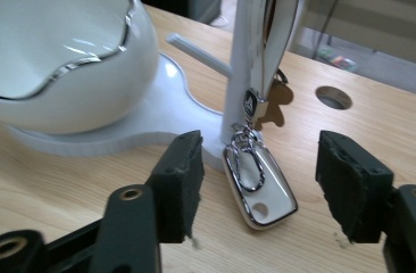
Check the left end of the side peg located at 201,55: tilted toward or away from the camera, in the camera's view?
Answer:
toward the camera
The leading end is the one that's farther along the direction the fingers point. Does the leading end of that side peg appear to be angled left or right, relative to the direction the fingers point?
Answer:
right
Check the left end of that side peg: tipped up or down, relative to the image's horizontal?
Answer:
up
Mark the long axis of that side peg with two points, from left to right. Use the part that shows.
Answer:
168,36 and 232,73
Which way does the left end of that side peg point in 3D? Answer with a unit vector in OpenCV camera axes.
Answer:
[-0.75, -0.23, -0.62]
